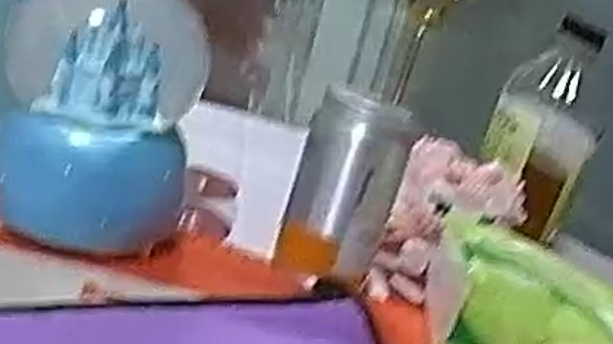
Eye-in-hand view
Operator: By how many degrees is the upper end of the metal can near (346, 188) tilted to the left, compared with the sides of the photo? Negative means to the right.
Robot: -18
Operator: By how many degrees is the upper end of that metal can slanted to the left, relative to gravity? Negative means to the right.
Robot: 0
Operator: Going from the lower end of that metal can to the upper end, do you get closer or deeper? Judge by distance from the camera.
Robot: closer
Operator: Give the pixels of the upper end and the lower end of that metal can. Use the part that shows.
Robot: (375, 95) and (315, 282)
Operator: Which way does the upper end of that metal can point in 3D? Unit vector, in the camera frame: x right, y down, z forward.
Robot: x=0.30, y=-0.94, z=-0.18
